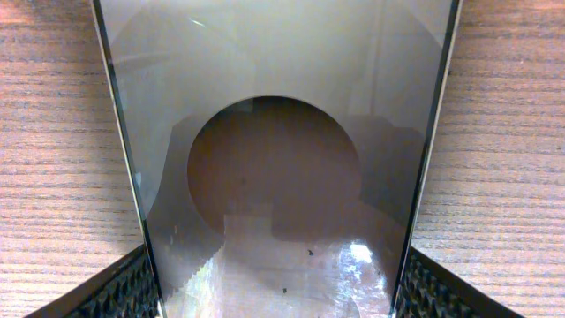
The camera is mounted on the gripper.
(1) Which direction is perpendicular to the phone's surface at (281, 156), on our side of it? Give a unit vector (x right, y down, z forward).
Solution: [-0.01, 0.32, -0.95]
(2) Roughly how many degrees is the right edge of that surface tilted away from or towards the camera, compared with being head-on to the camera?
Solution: 1 degree towards the camera
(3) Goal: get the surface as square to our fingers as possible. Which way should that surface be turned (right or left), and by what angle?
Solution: 0 degrees
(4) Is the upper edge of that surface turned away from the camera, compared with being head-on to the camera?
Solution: No
